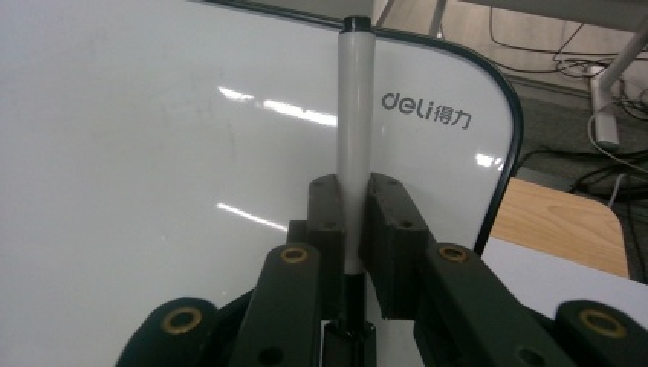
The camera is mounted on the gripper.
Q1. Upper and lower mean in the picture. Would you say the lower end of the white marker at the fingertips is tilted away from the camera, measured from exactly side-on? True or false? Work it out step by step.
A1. Ends: lower 352,273; upper 356,17
Axis, upper to lower (right, down, forward): [0.01, 0.96, 0.28]
Result: True.

